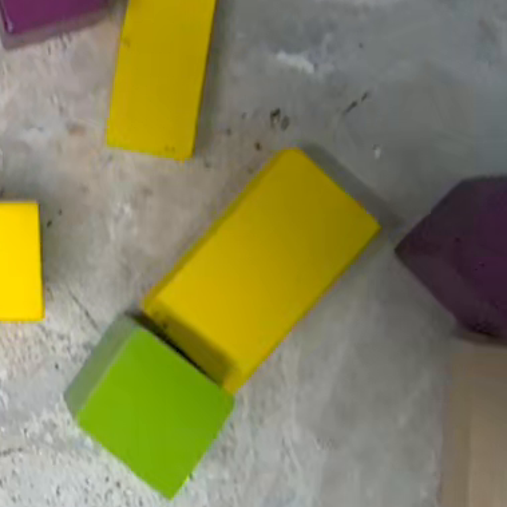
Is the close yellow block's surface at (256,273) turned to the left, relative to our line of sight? no
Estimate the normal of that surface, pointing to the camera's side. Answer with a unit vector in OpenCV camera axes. [0.31, 0.04, -0.95]
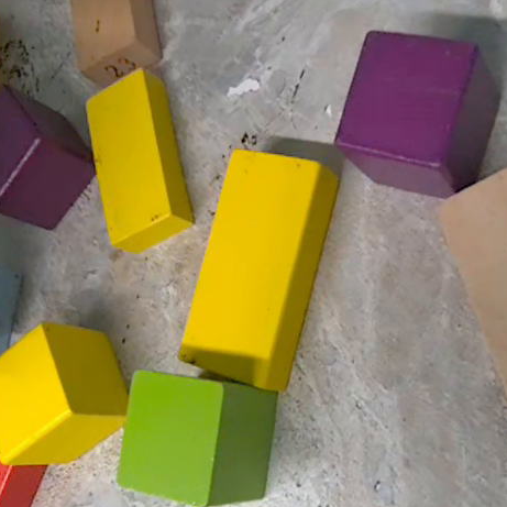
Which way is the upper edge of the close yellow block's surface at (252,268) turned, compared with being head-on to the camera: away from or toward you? away
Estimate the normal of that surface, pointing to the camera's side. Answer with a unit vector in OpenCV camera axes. [-0.41, -0.20, -0.89]
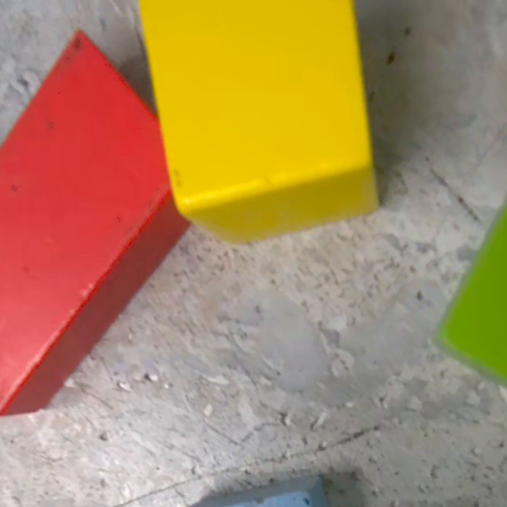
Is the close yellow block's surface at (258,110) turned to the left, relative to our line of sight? yes
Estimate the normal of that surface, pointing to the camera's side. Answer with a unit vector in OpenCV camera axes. [-0.21, -0.05, -0.98]
